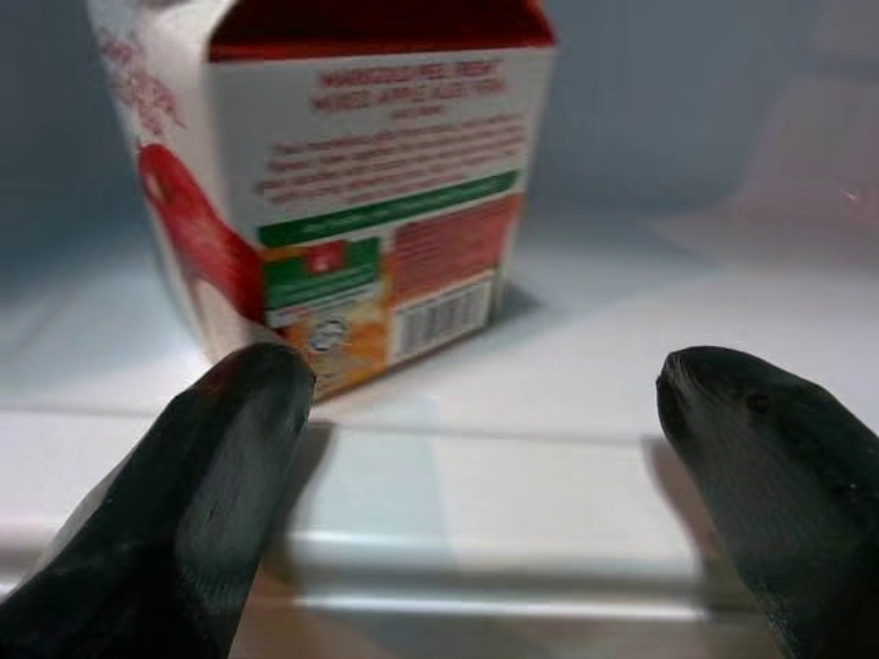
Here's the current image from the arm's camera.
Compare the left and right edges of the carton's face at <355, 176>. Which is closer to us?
Left
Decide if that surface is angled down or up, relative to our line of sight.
Down
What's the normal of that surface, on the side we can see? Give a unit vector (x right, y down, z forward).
[0.57, 0.53, -0.63]
